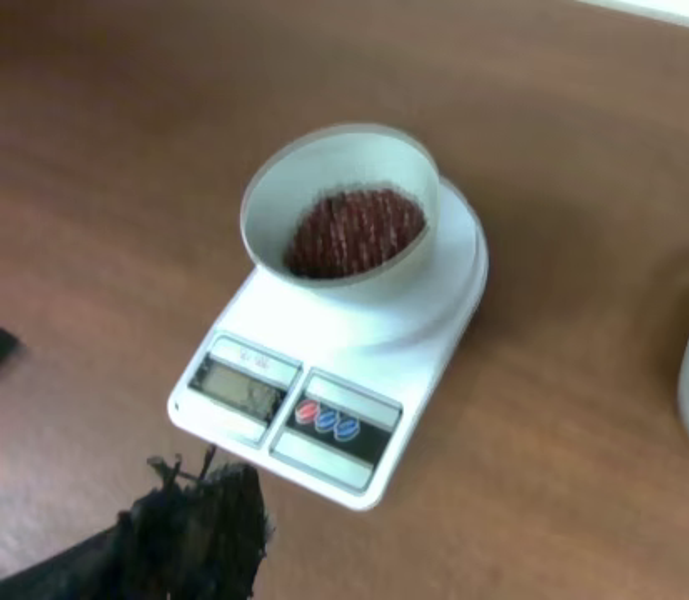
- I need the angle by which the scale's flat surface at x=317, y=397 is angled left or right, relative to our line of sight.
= left by 25 degrees
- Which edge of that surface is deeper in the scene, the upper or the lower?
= upper
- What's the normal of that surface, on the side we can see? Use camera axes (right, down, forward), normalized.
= [-0.37, -0.38, -0.85]
